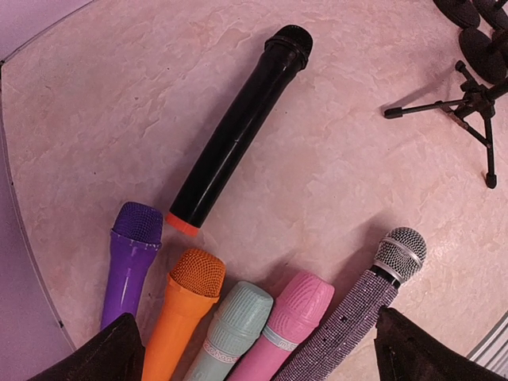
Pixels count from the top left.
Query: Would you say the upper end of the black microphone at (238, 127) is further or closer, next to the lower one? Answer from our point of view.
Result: Further
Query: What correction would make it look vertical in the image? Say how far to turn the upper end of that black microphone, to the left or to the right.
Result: Turn it 33° to the left
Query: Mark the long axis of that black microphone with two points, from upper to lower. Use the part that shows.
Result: (304, 29) and (177, 228)
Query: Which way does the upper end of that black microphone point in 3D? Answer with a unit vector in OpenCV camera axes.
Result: (0.51, -0.86, 0.10)
